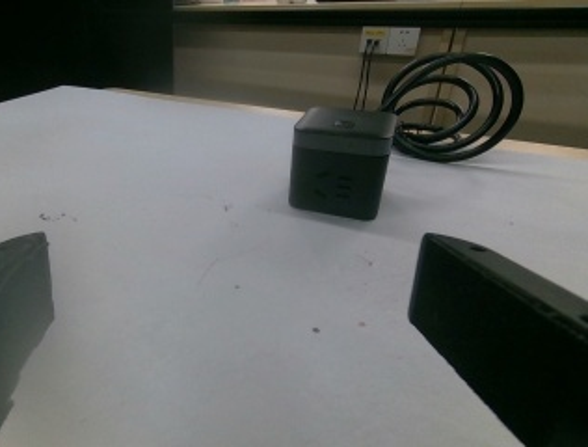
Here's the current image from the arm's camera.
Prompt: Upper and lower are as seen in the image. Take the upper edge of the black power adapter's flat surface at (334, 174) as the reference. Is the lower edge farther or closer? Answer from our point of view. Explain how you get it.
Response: Normal (right, down, forward): (-0.24, 0.46, -0.85)
Result: farther

